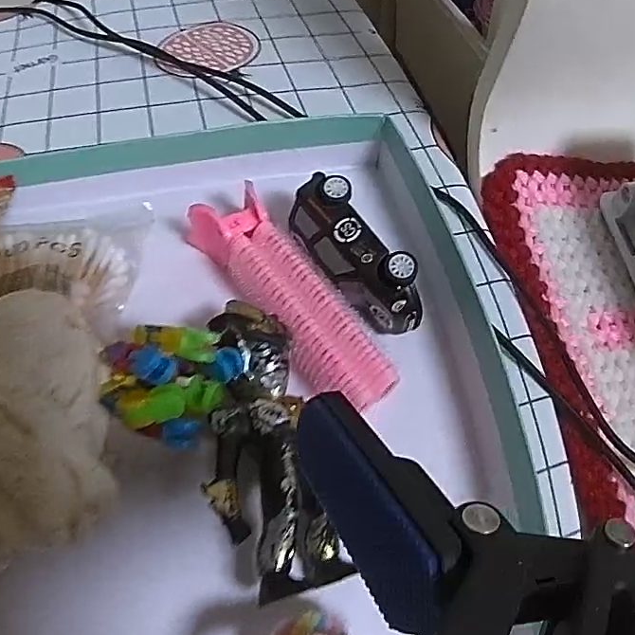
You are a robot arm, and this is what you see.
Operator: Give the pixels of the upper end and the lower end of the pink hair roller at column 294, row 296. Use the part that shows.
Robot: column 206, row 193 and column 377, row 403
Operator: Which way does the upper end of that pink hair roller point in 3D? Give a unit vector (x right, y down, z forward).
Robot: (-0.61, -0.72, 0.32)
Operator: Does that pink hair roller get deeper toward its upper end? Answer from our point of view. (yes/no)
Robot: yes
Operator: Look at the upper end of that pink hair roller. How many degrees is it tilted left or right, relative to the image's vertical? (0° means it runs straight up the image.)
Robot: left by 39 deg
